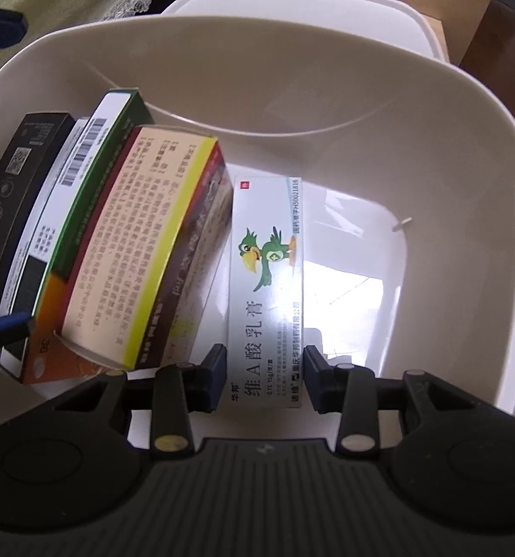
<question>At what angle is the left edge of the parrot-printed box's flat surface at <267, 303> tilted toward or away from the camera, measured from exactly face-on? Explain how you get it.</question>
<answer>Normal (right, down, forward): [-0.05, -0.17, -0.98]
Result: 1 degree away from the camera</answer>
